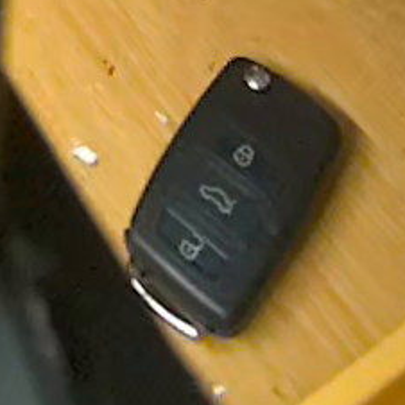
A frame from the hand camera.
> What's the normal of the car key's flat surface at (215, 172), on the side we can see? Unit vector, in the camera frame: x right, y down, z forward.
x=0.07, y=-0.38, z=-0.92
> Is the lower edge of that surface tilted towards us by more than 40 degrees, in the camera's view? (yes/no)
no
